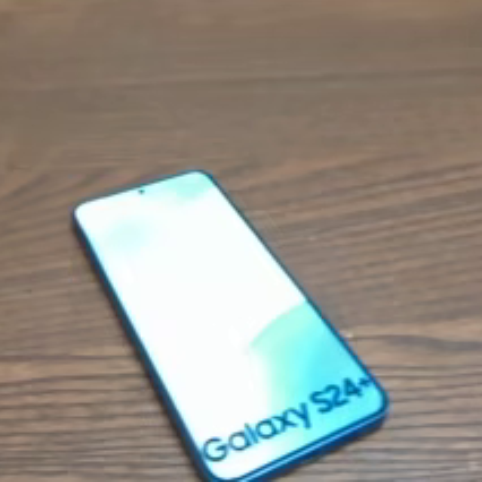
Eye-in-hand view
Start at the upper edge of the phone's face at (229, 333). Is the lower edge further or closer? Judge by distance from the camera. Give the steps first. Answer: Normal (right, down, forward): x=0.04, y=-0.72, z=-0.69
Result: closer
